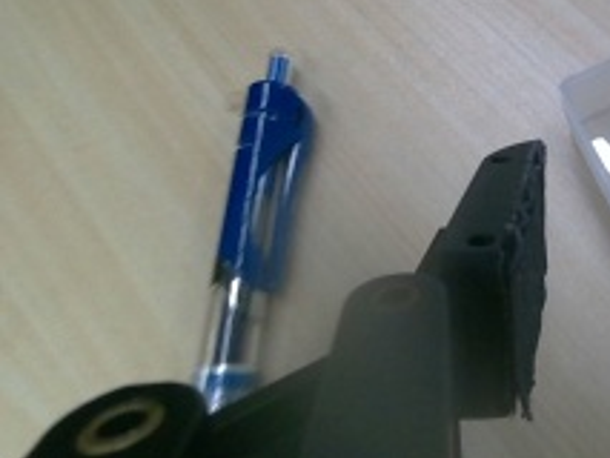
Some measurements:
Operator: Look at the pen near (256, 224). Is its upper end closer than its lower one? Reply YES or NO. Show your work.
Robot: Ends: upper (288, 54); lower (221, 410)
Axis, lower to upper (right, down, forward): x=0.12, y=-0.97, z=0.22
Result: NO
